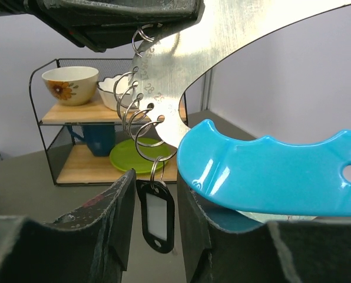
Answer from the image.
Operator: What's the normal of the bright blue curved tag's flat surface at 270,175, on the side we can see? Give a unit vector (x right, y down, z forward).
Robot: x=-0.42, y=-0.22, z=-0.88
